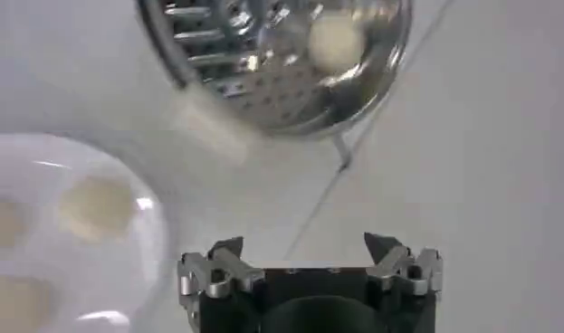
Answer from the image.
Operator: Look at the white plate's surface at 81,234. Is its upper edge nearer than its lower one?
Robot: Yes.
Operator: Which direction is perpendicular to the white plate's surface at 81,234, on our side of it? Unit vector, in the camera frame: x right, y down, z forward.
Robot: x=0.46, y=0.21, z=-0.86
